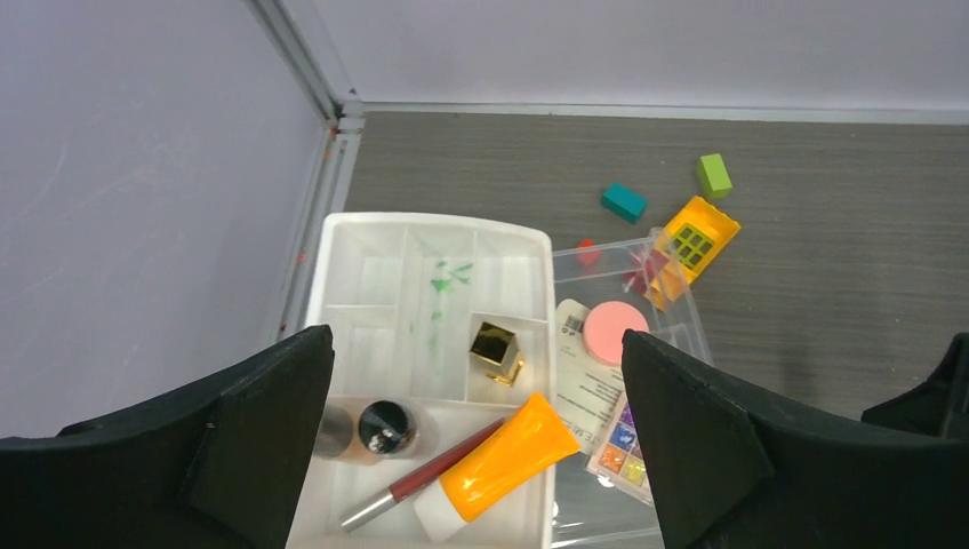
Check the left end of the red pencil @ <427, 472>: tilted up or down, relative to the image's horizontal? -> down
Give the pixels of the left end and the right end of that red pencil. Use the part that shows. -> <341, 528> and <505, 421>
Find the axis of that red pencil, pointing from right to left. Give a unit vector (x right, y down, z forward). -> (-0.84, 0.53, -0.08)
